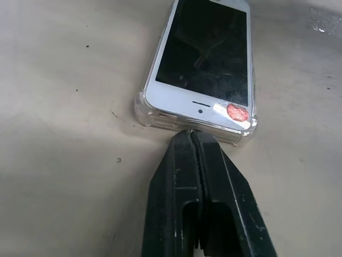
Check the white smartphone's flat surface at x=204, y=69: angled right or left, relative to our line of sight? Right
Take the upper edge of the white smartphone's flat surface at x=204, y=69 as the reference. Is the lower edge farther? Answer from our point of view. No
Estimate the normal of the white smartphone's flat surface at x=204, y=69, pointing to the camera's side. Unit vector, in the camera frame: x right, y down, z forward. x=0.17, y=-0.46, z=-0.87
